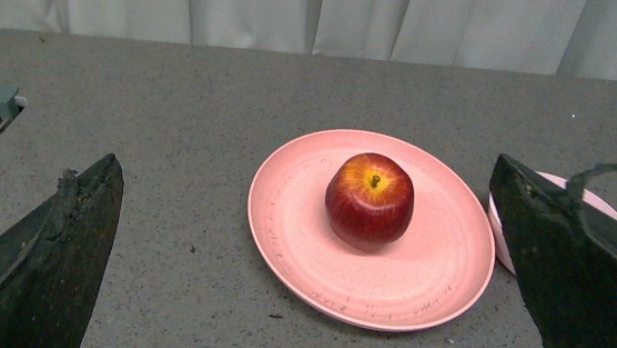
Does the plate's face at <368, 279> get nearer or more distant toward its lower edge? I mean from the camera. nearer
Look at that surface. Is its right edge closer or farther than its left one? farther
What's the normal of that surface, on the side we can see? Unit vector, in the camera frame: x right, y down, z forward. x=0.12, y=-0.67, z=-0.74
